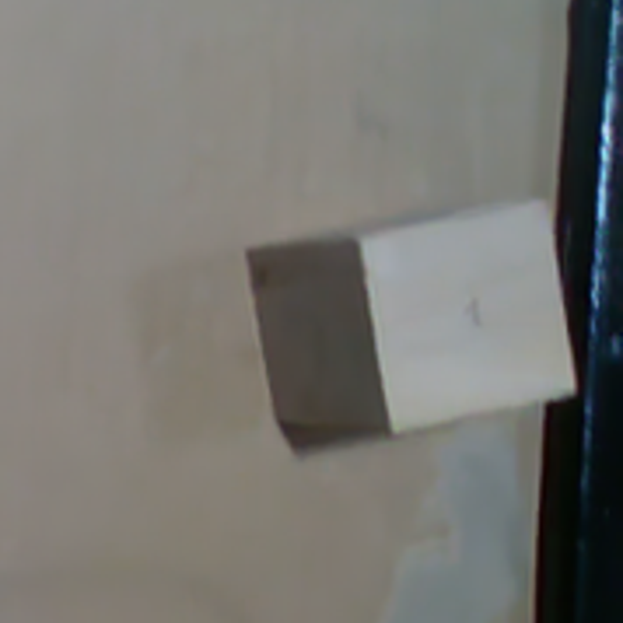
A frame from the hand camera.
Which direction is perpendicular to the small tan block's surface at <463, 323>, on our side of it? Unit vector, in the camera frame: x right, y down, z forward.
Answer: [0.57, -0.05, -0.82]
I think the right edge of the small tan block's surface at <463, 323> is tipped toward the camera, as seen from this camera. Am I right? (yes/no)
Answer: No.
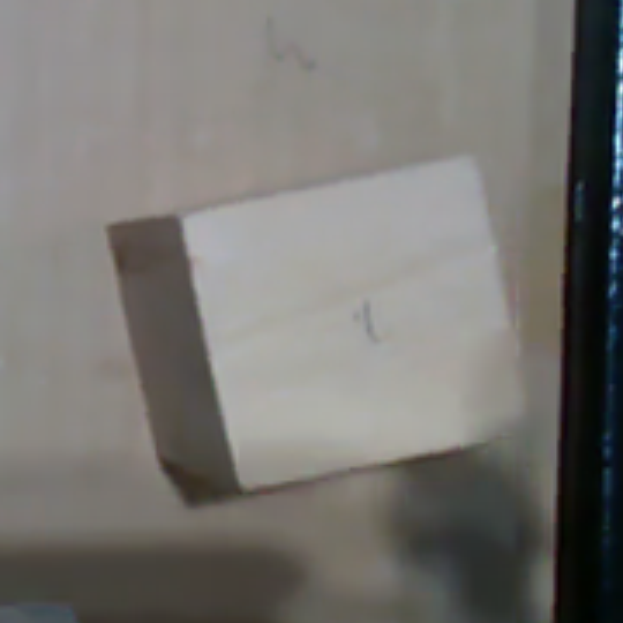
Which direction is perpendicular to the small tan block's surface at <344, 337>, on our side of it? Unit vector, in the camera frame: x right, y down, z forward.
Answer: [0.40, -0.01, -0.92]
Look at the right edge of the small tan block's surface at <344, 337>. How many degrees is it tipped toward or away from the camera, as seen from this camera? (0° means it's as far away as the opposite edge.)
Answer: 24° away.
